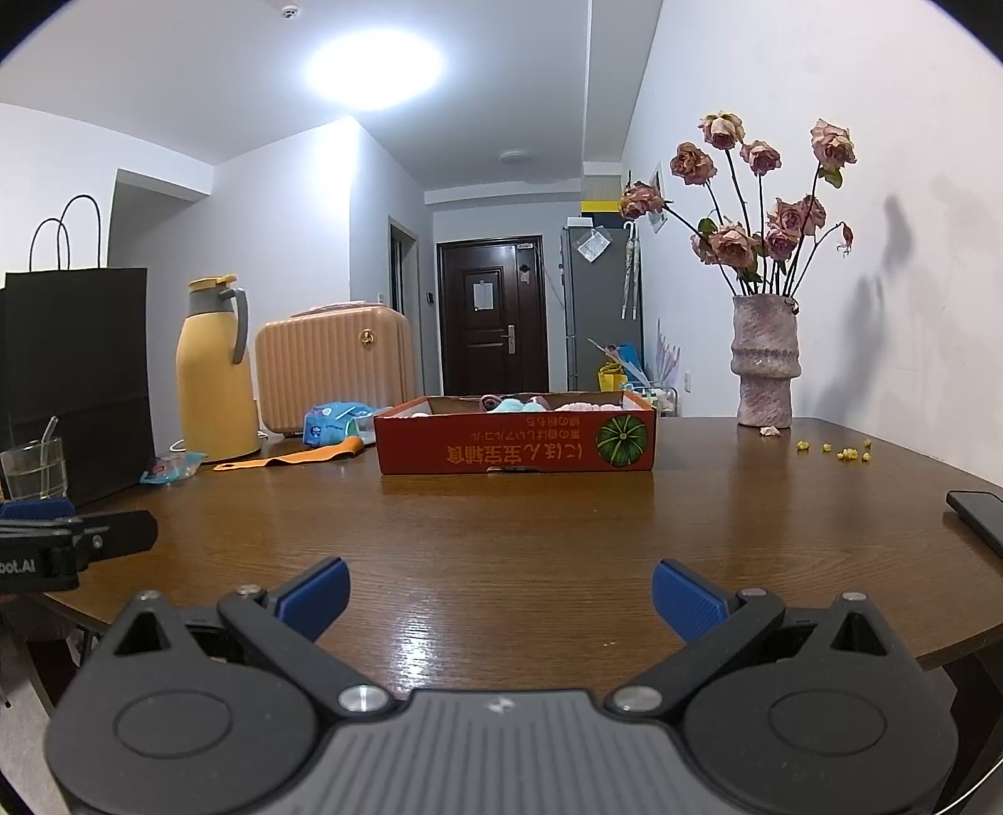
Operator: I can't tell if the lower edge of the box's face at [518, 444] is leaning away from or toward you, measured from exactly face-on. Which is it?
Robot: away from me
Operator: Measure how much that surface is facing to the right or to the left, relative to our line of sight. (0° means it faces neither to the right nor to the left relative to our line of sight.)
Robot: to the left by 5 deg
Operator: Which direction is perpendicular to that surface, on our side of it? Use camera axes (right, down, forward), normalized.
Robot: x=-0.12, y=0.18, z=-0.98
